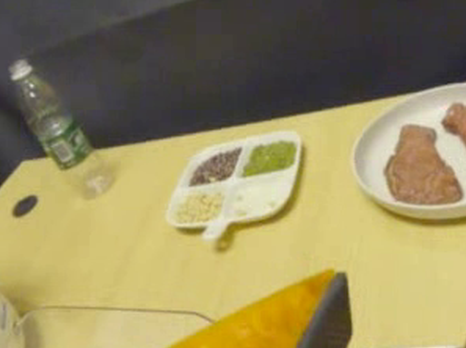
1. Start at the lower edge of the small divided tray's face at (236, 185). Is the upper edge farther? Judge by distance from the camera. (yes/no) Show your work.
Normal (right, down, forward): x=-0.43, y=-0.74, z=-0.53
Result: yes
